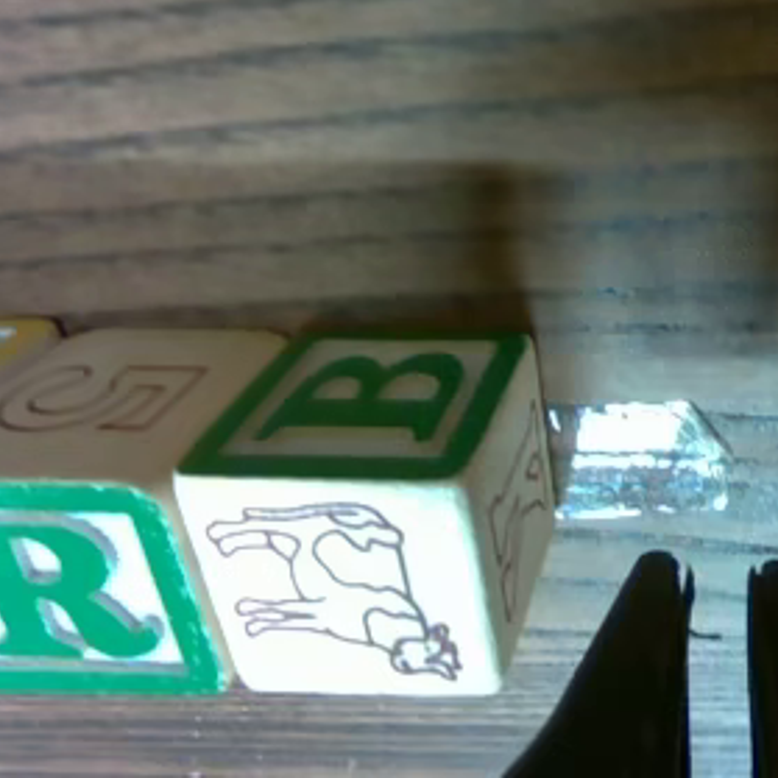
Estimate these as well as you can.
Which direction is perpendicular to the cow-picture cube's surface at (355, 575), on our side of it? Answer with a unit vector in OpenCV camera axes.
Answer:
(-0.33, 0.50, -0.80)
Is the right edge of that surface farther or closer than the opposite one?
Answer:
closer
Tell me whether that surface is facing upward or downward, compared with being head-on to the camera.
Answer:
down
